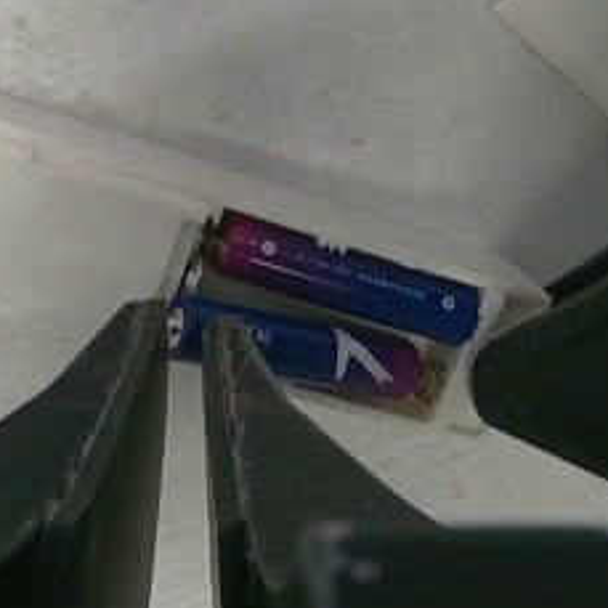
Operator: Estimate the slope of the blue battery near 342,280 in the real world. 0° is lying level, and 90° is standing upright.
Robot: 1 deg
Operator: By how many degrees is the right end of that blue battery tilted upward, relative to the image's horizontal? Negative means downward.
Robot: -17
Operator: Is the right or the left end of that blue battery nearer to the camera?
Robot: The left end
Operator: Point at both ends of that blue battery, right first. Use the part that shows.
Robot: 480,322 and 208,238
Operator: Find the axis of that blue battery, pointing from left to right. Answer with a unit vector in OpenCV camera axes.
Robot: [0.91, 0.27, 0.30]
